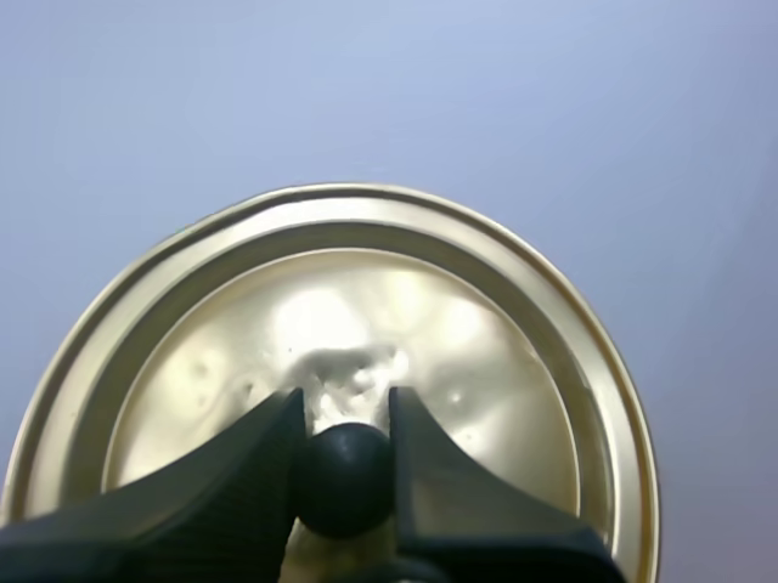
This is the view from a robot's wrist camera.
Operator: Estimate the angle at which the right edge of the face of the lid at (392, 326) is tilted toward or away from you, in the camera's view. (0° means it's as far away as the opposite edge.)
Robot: away by 2°
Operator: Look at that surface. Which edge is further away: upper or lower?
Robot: upper
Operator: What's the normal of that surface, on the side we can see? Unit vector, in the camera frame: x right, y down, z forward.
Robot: x=0.03, y=-0.23, z=-0.97
